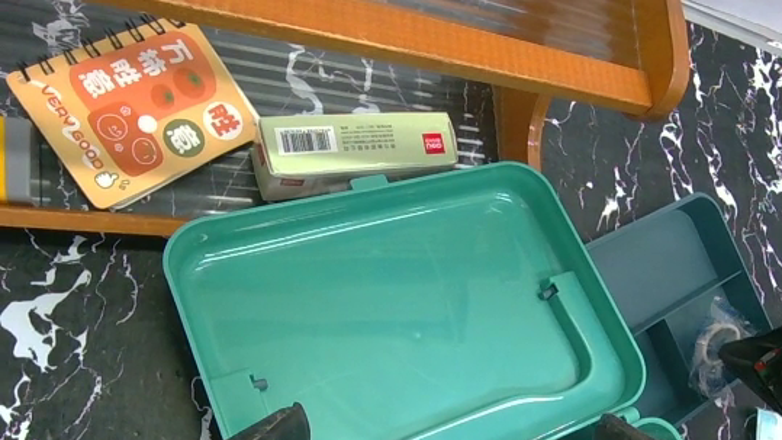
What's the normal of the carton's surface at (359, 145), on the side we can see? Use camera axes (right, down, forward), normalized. [0.27, -0.28, -0.92]
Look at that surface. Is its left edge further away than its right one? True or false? False
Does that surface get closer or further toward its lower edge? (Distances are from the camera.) Closer
